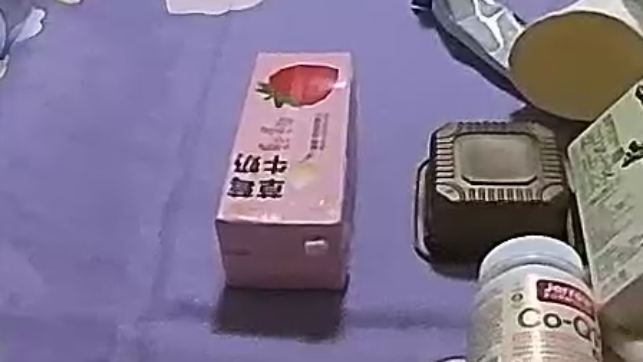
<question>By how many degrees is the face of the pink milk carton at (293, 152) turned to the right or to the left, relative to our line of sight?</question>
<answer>5 degrees left</answer>
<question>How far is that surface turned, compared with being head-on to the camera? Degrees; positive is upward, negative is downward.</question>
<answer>51</answer>
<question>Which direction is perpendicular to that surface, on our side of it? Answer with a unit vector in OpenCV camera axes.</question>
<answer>(-0.04, -0.75, -0.66)</answer>
